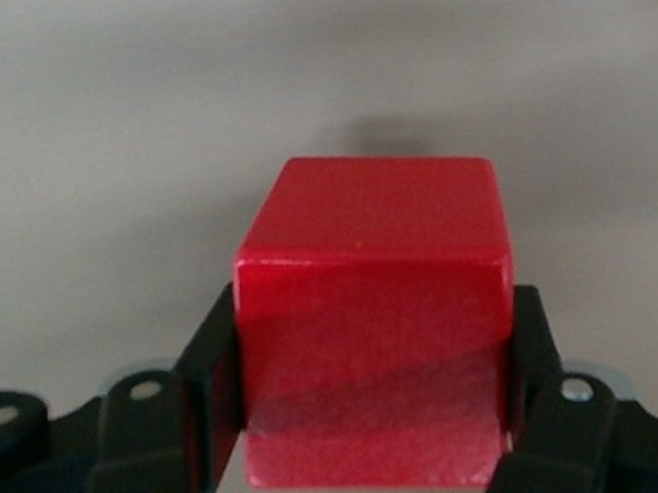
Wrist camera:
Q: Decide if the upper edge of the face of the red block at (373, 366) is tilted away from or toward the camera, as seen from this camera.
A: Toward
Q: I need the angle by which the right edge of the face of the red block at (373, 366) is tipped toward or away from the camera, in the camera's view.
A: 5° toward
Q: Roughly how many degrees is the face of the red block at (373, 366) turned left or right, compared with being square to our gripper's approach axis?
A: 0°
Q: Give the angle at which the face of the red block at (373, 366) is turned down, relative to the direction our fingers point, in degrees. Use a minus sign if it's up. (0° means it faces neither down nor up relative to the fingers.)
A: 2
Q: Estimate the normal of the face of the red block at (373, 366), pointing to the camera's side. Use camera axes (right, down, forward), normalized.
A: (-0.13, 0.38, -0.92)
